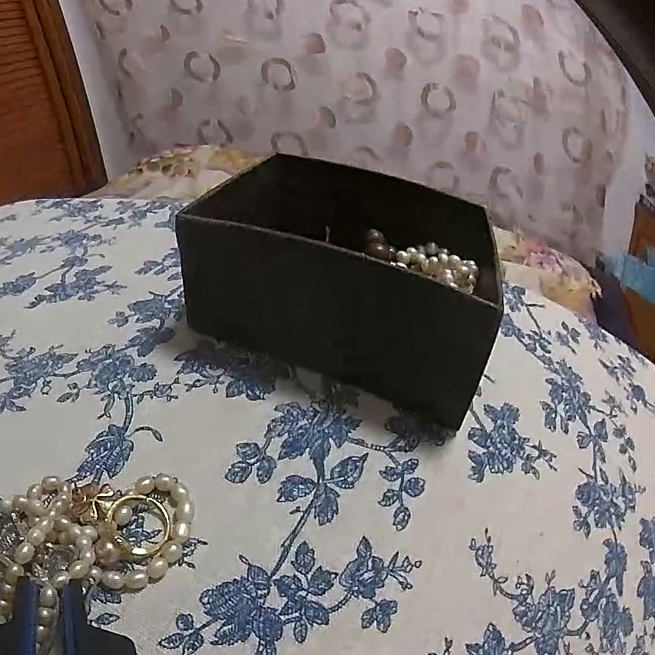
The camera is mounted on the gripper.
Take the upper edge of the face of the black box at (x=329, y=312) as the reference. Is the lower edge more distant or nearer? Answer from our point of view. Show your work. Normal (right, down, forward): x=-0.30, y=0.50, z=-0.81
Result: more distant
